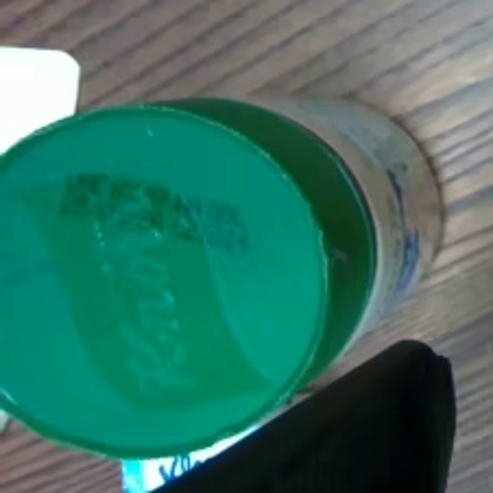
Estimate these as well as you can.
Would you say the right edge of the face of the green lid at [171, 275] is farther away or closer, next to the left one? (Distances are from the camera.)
Closer.
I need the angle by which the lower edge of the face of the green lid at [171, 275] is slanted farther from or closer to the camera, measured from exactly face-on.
Farther from the camera by 14 degrees.
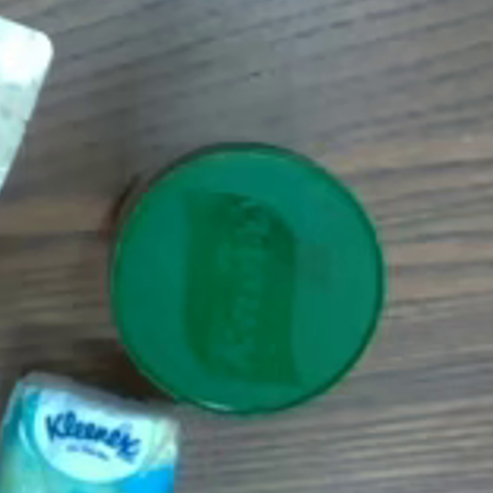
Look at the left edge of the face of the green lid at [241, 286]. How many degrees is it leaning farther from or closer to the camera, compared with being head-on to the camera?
Closer to the camera by 6 degrees.
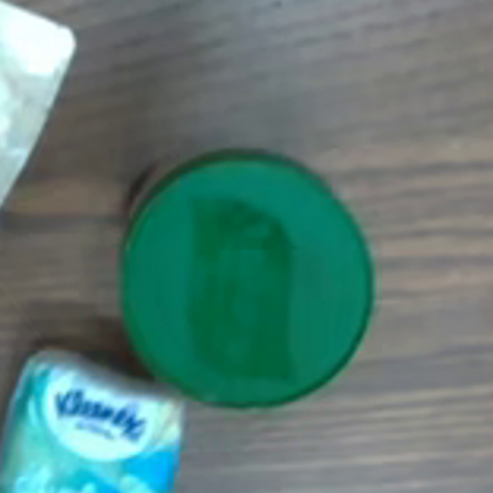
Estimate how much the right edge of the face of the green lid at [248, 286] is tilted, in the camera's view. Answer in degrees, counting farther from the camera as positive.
5
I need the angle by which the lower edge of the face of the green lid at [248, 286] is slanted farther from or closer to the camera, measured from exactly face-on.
Farther from the camera by 13 degrees.
